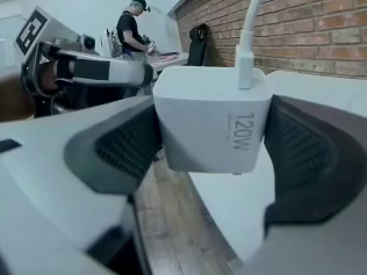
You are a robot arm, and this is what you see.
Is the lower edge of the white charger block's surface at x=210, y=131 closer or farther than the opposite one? farther
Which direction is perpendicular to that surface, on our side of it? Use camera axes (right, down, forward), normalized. [-0.14, 0.78, -0.61]
